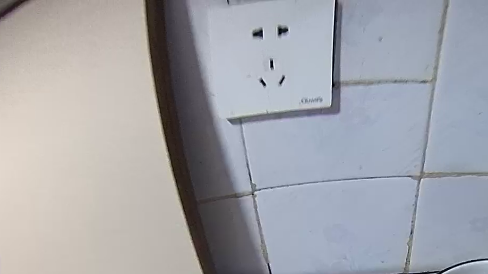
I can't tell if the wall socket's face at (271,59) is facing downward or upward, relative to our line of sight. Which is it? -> Downward.
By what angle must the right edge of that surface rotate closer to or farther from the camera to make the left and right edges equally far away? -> Turn it 5 deg farther from the camera.
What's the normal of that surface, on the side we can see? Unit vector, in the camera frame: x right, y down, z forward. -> x=-0.11, y=0.46, z=-0.88
